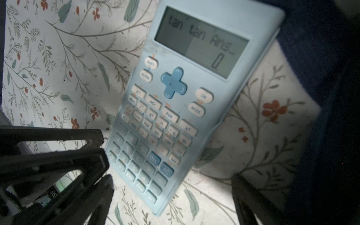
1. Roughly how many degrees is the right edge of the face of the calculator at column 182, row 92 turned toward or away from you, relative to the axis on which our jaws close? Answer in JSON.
{"direction": "toward", "degrees": 24}
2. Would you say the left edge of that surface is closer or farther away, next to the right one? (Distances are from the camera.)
Farther away
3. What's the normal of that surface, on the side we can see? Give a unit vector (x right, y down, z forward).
(-0.35, 0.12, -0.93)
